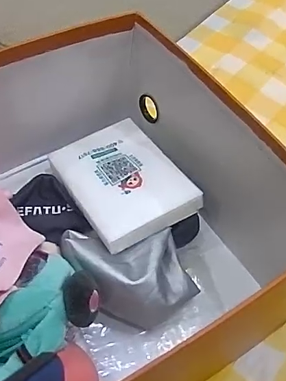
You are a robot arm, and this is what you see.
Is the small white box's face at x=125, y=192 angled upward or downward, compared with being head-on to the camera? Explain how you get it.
Normal (right, down, forward): [-0.11, -0.64, -0.76]
Result: up
